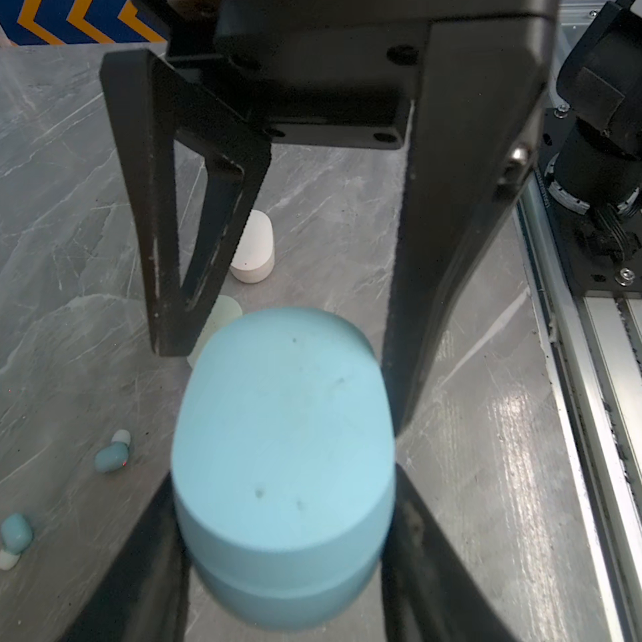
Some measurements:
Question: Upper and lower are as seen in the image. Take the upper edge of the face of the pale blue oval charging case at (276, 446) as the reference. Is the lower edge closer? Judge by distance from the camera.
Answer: yes

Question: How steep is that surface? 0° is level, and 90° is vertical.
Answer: 16 deg

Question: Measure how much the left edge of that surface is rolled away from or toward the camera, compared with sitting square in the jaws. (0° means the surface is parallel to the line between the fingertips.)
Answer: 3 deg away from the camera

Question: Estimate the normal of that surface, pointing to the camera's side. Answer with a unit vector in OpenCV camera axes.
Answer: (0.00, -0.68, -0.73)

